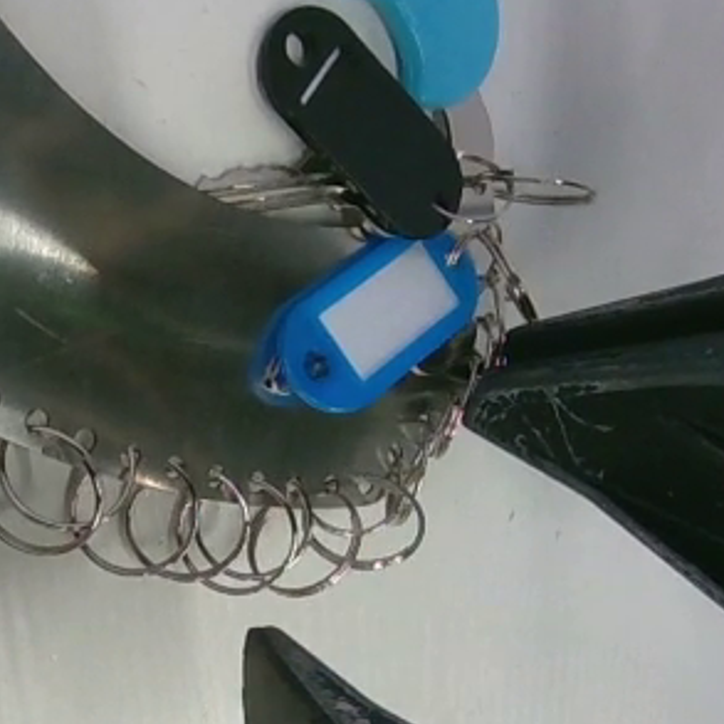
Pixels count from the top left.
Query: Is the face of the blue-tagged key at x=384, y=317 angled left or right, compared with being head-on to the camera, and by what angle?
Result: 38 degrees right.
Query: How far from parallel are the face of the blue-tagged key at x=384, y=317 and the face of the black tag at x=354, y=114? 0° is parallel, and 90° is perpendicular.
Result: 15 degrees.
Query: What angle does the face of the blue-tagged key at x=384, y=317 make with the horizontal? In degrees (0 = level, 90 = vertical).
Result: 18 degrees.
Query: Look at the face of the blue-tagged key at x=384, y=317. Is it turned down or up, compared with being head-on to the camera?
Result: Up.
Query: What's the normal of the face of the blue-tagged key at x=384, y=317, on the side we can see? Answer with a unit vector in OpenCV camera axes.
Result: [0.59, -0.16, -0.79]
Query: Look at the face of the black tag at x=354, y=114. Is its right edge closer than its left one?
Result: Nope.
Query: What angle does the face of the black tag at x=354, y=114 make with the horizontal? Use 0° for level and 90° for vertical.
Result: 12 degrees.
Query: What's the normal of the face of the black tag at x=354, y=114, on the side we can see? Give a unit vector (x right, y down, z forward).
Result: [0.54, 0.09, -0.83]
